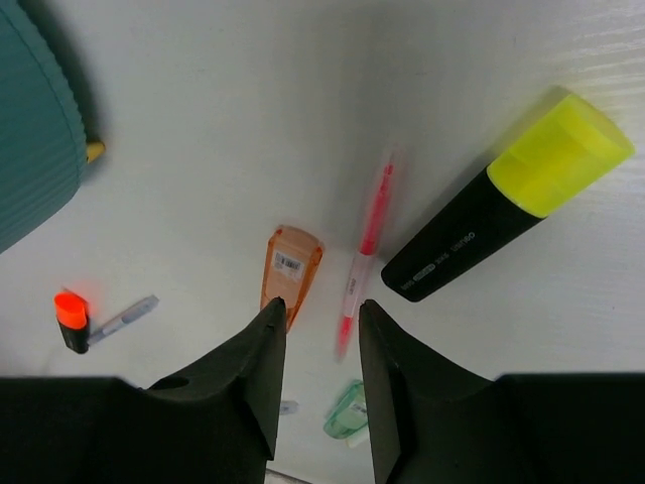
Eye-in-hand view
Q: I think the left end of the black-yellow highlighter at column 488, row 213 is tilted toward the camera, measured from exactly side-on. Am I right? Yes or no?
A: no
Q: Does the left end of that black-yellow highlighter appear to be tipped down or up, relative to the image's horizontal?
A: down
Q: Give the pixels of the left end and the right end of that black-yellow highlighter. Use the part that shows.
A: column 392, row 292 and column 605, row 116
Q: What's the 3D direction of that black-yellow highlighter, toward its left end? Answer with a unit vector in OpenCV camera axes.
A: [-0.42, 0.54, 0.73]
